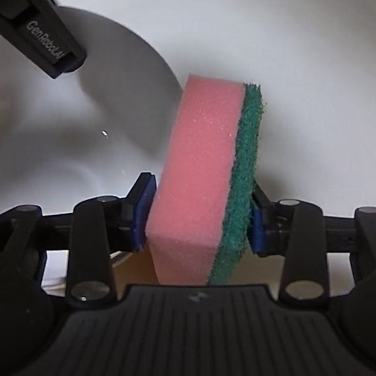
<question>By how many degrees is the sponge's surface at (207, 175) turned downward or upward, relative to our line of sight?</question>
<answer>26° upward</answer>
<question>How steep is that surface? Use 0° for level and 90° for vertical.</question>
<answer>17°</answer>
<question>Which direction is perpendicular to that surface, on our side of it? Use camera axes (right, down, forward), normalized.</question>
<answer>x=-0.08, y=-0.41, z=-0.91</answer>
